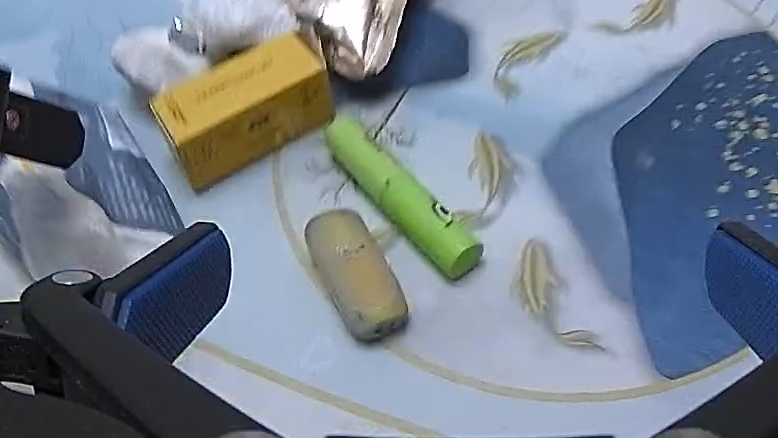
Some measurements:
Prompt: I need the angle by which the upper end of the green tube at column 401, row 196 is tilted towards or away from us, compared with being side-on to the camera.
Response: 32° away

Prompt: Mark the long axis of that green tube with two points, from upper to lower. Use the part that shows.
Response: column 330, row 122 and column 473, row 269

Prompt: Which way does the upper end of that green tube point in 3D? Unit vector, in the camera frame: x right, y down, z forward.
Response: x=-0.58, y=-0.63, z=0.51

